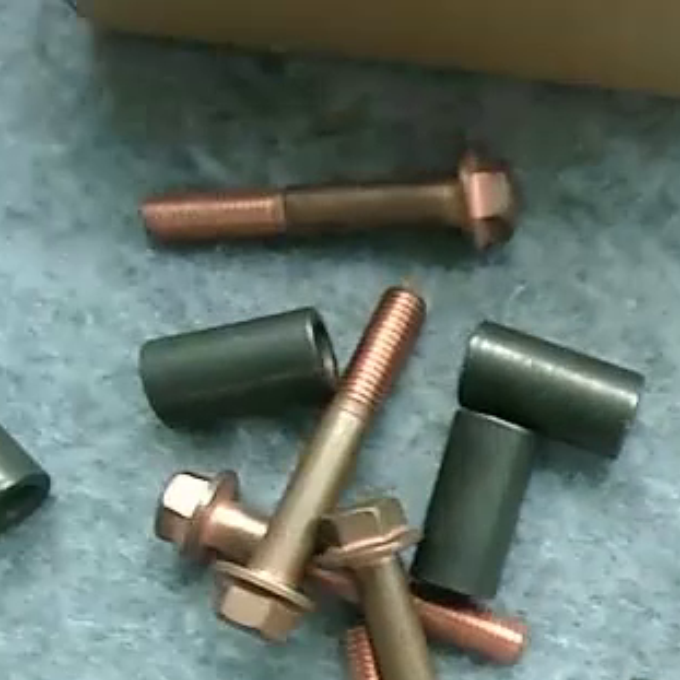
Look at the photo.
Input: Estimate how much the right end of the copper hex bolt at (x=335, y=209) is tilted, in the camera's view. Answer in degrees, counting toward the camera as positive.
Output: 17
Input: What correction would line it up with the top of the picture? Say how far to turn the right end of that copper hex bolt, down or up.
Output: turn it down by 4°
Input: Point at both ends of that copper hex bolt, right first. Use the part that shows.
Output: (x=515, y=197) and (x=142, y=221)
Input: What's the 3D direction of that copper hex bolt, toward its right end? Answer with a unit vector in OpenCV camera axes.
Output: x=0.95, y=-0.07, z=-0.30
